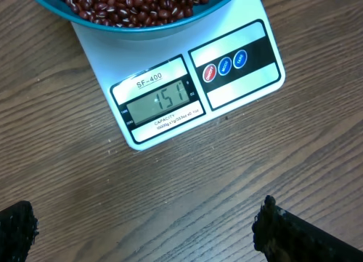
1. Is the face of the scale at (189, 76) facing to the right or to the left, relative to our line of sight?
Right.
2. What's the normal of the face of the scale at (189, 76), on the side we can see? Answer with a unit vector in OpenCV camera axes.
x=0.16, y=0.15, z=-0.98
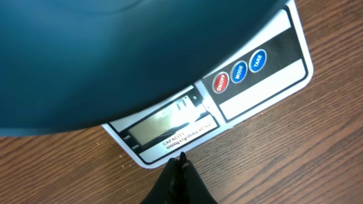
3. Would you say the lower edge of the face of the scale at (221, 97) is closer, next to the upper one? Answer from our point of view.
No.
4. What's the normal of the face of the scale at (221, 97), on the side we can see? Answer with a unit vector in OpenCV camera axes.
x=0.08, y=0.39, z=-0.92
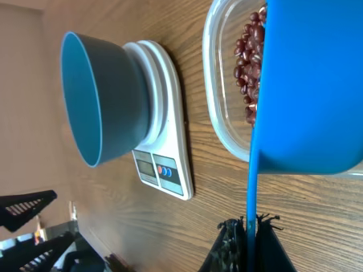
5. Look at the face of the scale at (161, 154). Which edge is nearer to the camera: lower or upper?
Upper.
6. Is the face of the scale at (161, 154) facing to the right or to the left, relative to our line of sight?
Left.
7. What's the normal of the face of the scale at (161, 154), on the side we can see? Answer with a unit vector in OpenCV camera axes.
x=-0.84, y=0.23, z=-0.49
